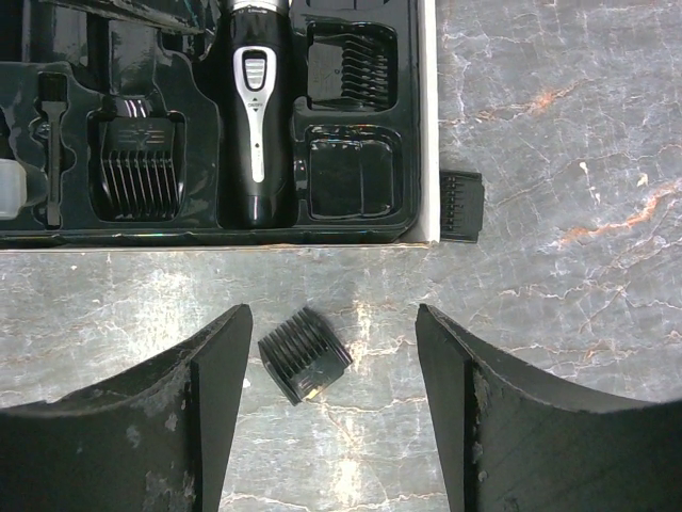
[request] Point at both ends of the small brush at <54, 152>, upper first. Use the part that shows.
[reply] <53, 73> and <54, 227>
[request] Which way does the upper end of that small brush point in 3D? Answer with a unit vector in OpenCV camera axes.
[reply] [-0.01, -1.00, 0.01]
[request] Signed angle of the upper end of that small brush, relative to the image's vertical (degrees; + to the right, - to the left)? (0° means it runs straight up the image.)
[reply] 0
